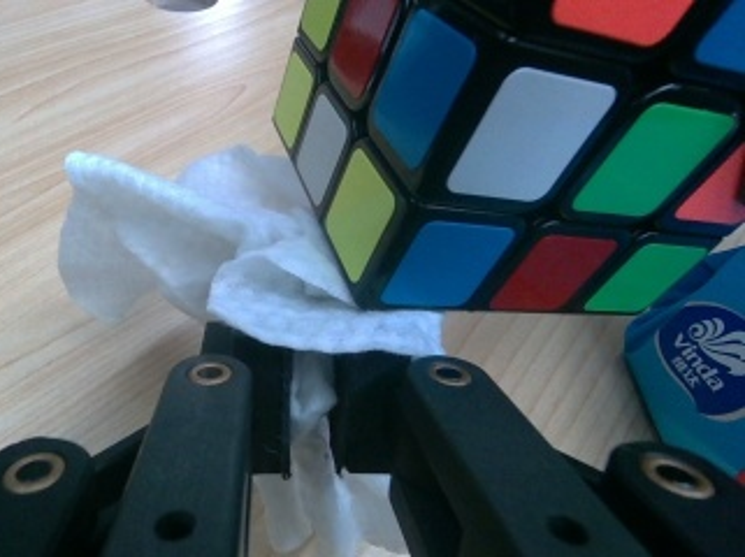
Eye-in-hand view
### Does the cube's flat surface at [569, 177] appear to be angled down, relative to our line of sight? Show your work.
Normal (right, down, forward): x=0.32, y=0.70, z=-0.64
Result: Yes

